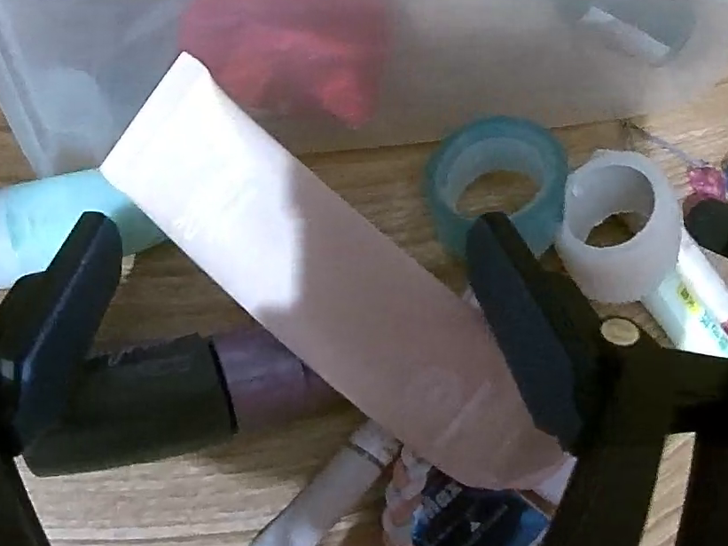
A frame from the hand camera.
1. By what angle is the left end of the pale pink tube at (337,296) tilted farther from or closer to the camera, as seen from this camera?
Closer to the camera by 15°.
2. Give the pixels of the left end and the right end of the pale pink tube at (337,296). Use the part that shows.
(139,94) and (548,477)
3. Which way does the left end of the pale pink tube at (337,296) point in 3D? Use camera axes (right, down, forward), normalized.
[-0.70, -0.68, -0.20]
